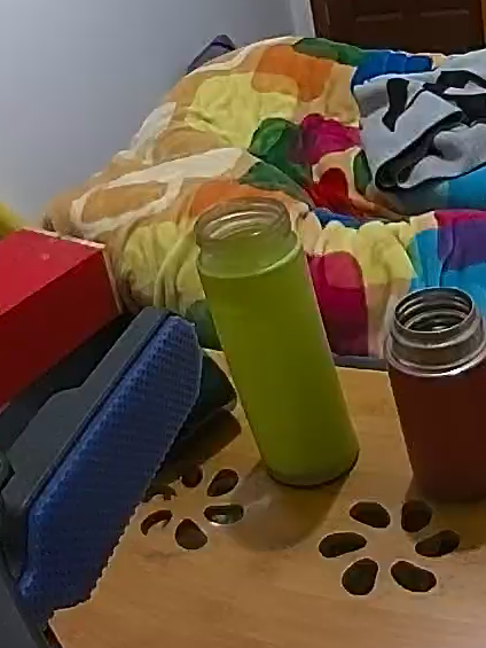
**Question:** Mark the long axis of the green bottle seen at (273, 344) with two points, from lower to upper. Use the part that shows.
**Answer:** (315, 485) and (238, 199)

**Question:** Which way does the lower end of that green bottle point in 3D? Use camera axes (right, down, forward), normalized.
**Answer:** x=0.22, y=0.84, z=0.50

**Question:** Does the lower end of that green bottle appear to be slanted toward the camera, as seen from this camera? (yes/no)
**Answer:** No

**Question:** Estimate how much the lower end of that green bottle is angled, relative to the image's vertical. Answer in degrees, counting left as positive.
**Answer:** -15

